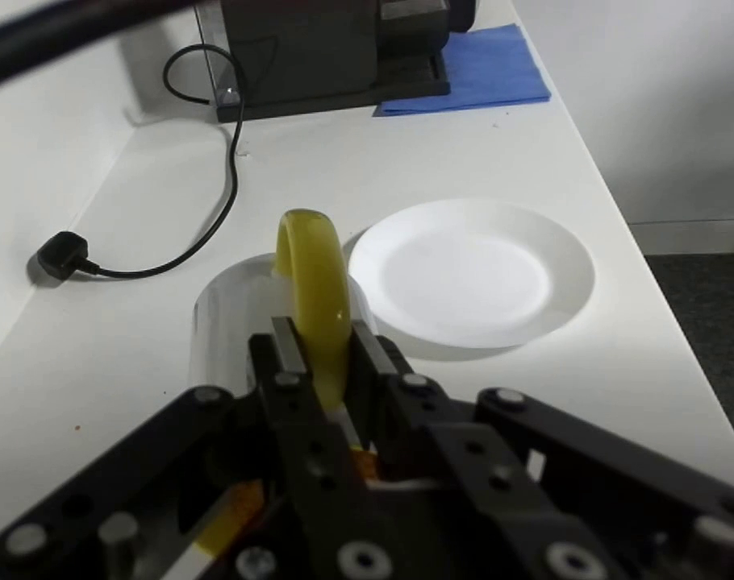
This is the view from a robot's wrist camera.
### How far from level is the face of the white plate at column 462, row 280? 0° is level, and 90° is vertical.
1 deg

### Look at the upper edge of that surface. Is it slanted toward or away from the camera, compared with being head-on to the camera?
away from the camera

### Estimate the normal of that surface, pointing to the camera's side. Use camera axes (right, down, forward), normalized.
(-0.02, -0.72, -0.69)

